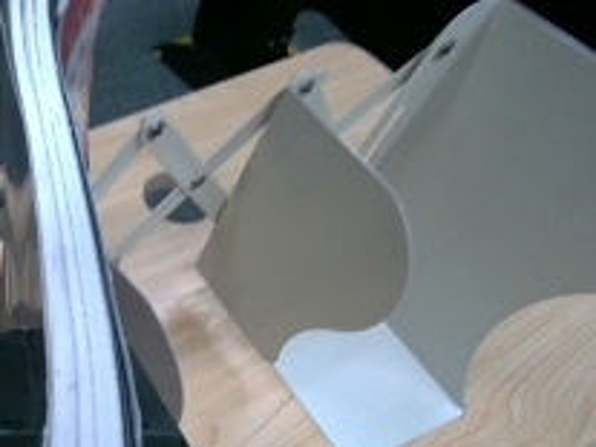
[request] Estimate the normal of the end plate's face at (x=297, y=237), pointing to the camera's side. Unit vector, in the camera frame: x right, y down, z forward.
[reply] [-0.70, 0.32, -0.64]
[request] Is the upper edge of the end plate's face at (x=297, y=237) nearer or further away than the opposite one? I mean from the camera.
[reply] Nearer.
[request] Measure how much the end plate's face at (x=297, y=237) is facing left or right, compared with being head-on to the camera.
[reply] 48 degrees left.
